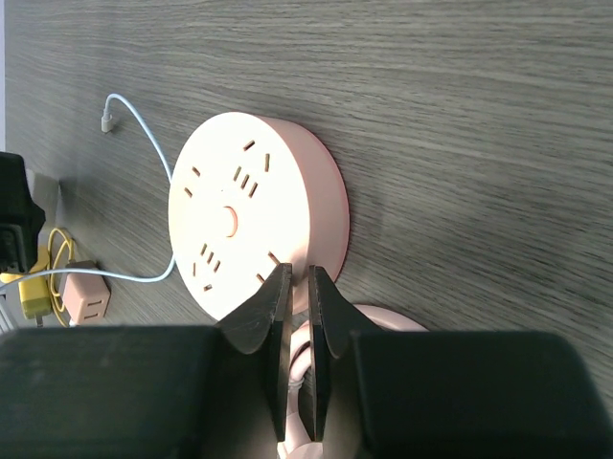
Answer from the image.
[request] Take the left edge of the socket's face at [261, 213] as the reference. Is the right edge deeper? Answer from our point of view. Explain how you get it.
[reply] Normal (right, down, forward): (-0.62, 0.08, -0.78)
Result: Nope
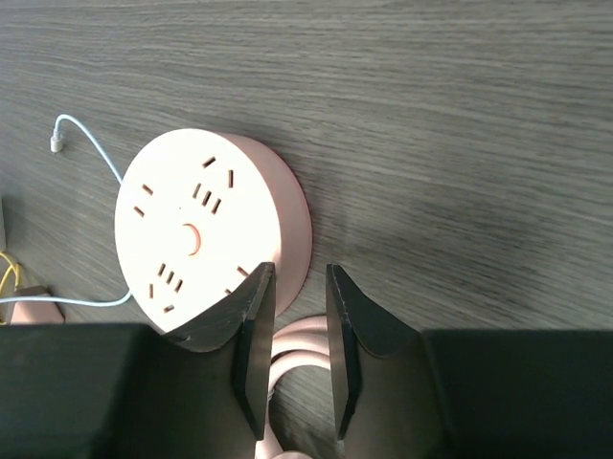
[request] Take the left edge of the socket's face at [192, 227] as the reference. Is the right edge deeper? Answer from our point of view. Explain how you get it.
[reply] Normal (right, down, forward): (-0.50, 0.07, -0.86)
Result: Nope
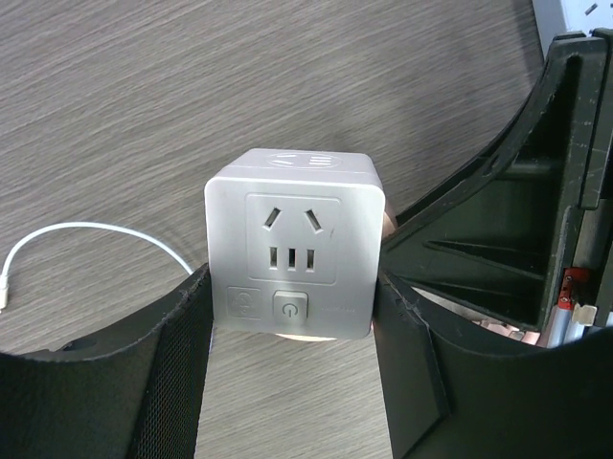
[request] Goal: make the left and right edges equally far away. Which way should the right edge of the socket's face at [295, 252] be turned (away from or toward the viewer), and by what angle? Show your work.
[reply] Normal (right, down, forward): (-0.09, 0.25, -0.96)
Result: Turn it 7° away from the viewer
